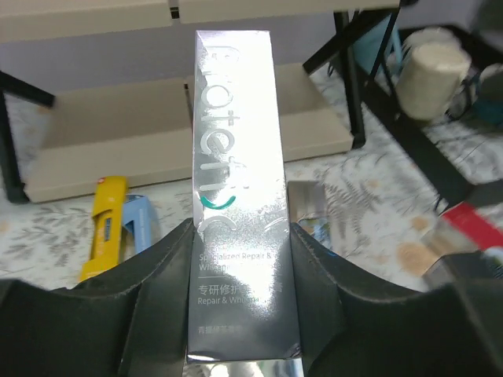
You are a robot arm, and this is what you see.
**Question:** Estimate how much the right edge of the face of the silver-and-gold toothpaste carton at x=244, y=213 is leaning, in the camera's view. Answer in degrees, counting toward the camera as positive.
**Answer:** -4

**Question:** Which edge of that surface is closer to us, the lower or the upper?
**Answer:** lower

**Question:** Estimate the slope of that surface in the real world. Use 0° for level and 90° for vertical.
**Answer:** 17°

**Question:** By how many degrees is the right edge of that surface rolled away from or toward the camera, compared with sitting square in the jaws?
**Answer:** away by 4°

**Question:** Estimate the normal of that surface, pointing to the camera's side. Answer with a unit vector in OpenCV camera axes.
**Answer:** [0.08, -0.39, -0.92]

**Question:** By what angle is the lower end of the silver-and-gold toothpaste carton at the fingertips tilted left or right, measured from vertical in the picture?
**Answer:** right by 2°

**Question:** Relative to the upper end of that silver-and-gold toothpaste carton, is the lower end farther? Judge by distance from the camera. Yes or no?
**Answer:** no

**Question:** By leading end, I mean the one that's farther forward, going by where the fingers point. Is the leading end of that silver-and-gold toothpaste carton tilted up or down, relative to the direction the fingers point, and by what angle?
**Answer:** up by 17°

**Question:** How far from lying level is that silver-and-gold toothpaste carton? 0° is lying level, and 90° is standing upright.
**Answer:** 17°

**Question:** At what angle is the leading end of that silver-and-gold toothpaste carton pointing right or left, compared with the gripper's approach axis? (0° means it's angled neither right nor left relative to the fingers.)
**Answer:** left by 2°

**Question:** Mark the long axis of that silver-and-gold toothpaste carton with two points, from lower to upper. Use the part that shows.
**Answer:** x=244, y=361 and x=234, y=30

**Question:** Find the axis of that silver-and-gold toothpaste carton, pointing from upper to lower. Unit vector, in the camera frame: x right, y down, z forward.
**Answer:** [0.04, 0.92, -0.39]

